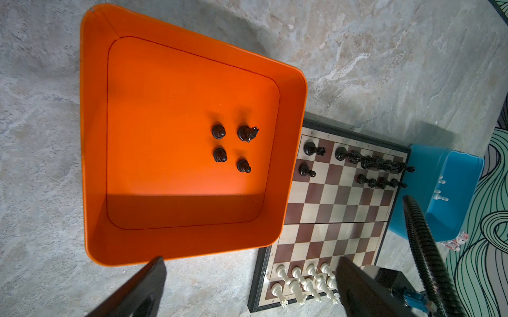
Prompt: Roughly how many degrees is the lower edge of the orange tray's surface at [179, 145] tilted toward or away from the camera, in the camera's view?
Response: 7 degrees away from the camera.

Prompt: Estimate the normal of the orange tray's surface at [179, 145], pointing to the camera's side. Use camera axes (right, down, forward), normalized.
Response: x=0.40, y=0.19, z=-0.90

